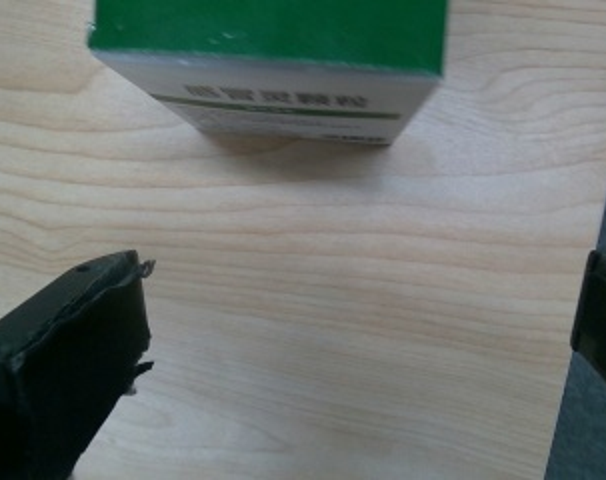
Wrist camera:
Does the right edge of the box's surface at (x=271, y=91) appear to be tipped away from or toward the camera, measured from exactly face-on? Toward.
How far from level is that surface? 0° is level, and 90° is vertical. 89 deg.
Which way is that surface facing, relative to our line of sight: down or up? Down.
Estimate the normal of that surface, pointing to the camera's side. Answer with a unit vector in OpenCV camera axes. (-0.08, 1.00, 0.04)
